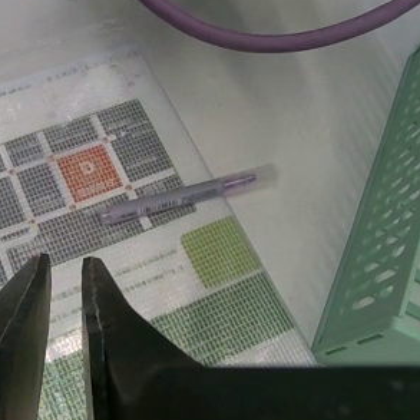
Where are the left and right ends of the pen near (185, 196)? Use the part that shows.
(99, 218) and (276, 172)
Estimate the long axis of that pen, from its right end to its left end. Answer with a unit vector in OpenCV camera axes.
[-0.86, 0.24, -0.45]
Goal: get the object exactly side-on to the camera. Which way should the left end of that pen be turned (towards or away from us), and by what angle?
Turn it away from us by 26 degrees
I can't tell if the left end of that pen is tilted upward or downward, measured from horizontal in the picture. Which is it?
Down
